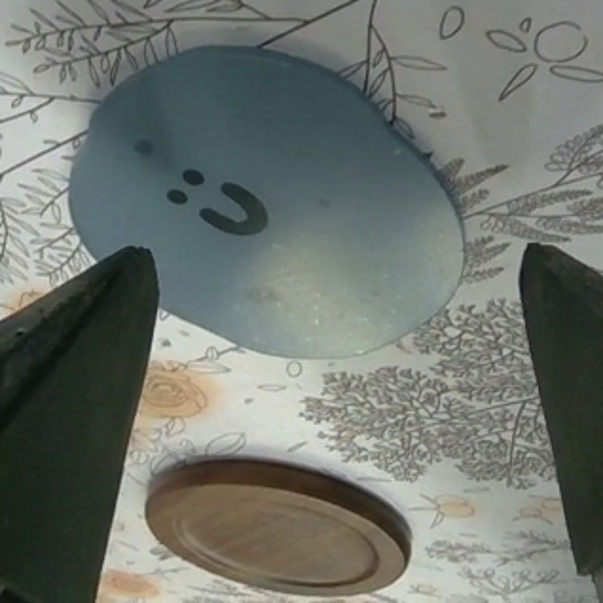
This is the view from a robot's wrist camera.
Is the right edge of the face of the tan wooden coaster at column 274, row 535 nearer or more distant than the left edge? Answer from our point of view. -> nearer
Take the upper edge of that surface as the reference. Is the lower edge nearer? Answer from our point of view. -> nope
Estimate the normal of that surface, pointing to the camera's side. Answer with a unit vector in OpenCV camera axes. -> (-0.18, 0.79, -0.58)
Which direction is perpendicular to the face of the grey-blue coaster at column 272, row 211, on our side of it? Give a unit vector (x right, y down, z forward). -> (-0.17, 0.79, -0.59)
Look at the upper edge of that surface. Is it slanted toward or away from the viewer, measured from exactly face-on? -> toward
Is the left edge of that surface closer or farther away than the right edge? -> farther away
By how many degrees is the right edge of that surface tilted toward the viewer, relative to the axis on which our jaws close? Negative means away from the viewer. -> 8
